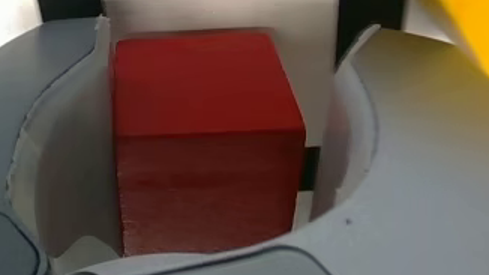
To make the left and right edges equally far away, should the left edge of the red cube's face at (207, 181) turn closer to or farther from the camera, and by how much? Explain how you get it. Normal (right, down, forward): x=0.12, y=0.61, z=-0.78
Result: turn it 5° farther from the camera
